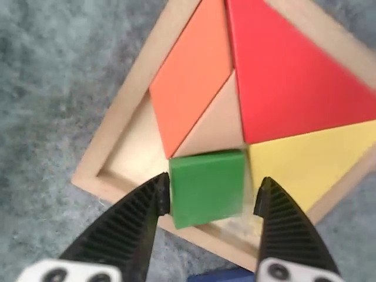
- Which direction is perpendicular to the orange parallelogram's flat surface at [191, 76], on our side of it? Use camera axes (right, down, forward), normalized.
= x=-0.05, y=0.37, z=-0.93
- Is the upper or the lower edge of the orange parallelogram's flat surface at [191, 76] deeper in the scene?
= Lower
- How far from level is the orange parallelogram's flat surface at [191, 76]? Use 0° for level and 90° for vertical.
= 4°
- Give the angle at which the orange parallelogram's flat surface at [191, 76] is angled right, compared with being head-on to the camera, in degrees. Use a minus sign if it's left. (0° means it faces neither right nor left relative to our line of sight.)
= -2
